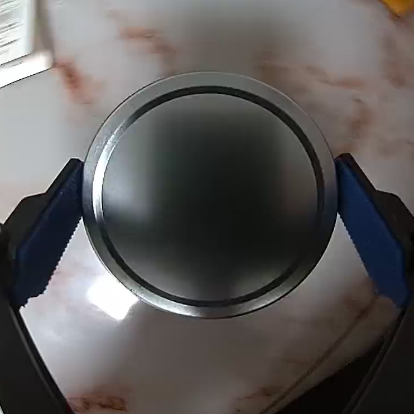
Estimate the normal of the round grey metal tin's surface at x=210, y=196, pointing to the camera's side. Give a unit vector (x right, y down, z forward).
[0.01, 0.19, -0.98]
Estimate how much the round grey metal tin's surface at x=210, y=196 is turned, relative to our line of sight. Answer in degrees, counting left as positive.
-1
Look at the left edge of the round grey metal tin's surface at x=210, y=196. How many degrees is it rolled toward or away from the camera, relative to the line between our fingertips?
1 degree away.
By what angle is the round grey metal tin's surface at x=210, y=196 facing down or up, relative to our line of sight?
9 degrees down.
